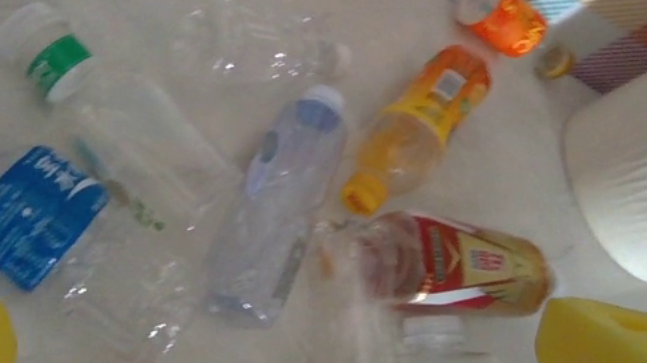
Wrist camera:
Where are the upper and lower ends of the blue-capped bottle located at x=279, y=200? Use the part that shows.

x=327, y=86 and x=229, y=319

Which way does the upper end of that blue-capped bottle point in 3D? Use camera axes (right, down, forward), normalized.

x=0.27, y=-0.73, z=0.63

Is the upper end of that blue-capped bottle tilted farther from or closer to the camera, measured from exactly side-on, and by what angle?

37° farther

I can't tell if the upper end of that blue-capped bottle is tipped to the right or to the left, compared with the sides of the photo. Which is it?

Right

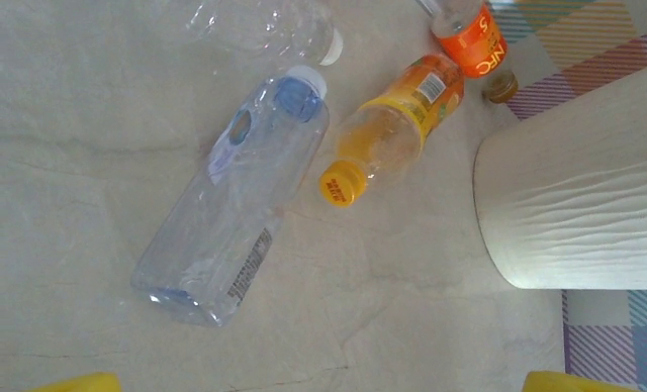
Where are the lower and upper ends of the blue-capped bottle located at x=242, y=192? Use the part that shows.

x=172, y=314 and x=314, y=69

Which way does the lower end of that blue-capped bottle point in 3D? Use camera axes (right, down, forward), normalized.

x=-0.30, y=0.72, z=-0.63

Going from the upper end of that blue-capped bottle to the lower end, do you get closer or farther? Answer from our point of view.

Closer

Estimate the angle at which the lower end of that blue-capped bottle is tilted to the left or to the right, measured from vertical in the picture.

30° left

